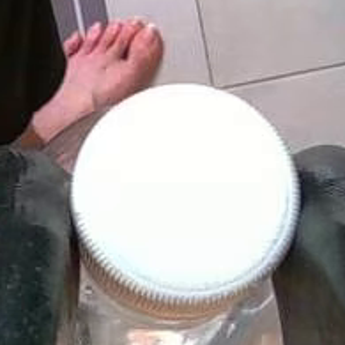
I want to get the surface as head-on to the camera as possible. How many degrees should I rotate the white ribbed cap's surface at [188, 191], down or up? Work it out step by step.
Normal (right, down, forward): [0.03, -0.41, -0.91]
Result: Turn it 22 degrees down
